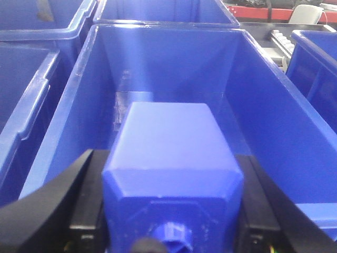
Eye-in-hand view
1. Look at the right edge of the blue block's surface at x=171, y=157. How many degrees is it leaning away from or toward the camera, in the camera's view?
away by 6 degrees
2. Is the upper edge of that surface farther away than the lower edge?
yes
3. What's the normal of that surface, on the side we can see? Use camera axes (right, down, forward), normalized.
[0.05, -0.87, -0.50]
